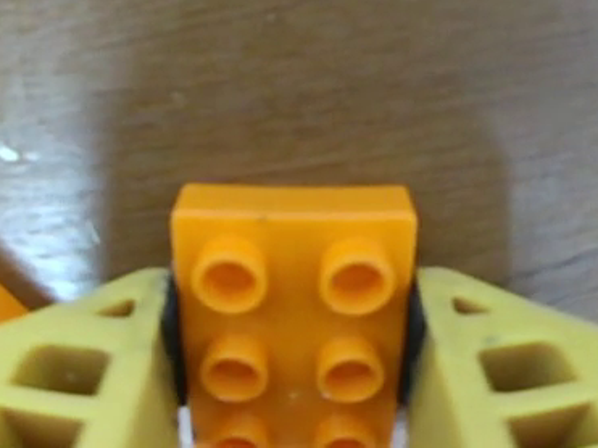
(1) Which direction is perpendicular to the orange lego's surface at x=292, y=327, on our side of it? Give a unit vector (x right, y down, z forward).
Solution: x=0.02, y=0.35, z=-0.94
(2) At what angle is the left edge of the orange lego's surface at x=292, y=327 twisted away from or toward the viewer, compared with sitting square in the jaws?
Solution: 2° toward.
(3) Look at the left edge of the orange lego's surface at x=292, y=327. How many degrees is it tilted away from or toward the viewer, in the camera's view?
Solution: 1° toward.
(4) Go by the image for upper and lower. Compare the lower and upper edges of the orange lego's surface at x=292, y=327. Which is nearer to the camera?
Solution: Upper.
